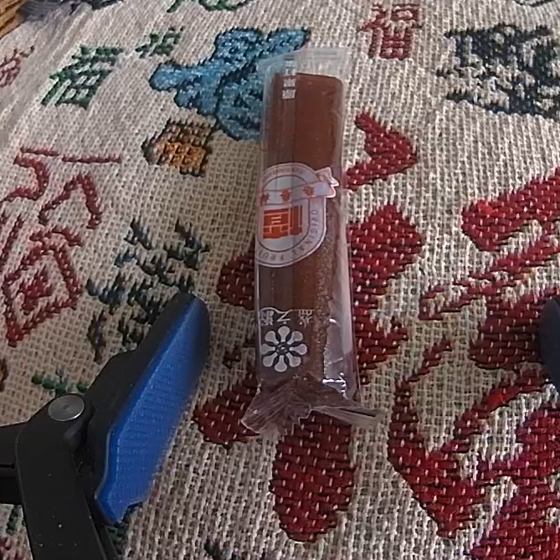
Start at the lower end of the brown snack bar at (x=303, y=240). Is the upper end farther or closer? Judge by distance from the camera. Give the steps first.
Ends: upper (x=303, y=49); lower (x=309, y=430)
Axis, lower to upper (right, down, forward): (0.01, -0.89, 0.45)
Result: Farther
